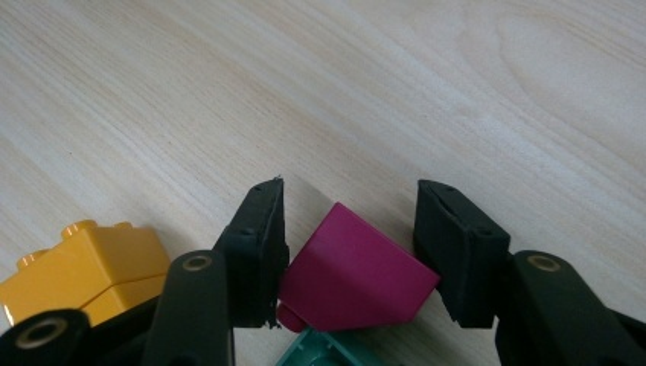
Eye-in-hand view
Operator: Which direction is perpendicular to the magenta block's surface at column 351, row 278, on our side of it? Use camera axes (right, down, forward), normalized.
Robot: (-0.09, -0.08, -0.99)
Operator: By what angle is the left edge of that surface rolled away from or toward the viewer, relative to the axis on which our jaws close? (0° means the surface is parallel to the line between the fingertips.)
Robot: Away by 6°
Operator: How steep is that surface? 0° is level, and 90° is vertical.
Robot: 4°
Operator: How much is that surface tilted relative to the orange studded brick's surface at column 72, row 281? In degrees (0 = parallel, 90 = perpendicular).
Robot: 5°
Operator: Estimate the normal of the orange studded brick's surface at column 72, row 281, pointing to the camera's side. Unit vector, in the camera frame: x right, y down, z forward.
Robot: (-0.13, -0.16, -0.98)
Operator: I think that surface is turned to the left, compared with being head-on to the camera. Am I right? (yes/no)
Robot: Yes
